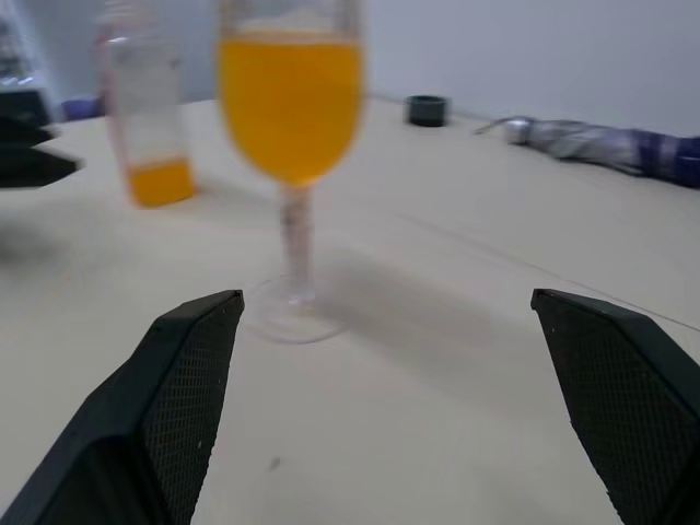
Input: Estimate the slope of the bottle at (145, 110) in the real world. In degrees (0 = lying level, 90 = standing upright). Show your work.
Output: Ends: upper (121, 0); lower (165, 204)
Axis, lower to upper (right, down, forward): x=0.03, y=-0.84, z=-0.54
Up: x=0.00, y=-0.86, z=-0.51
Result: 88°
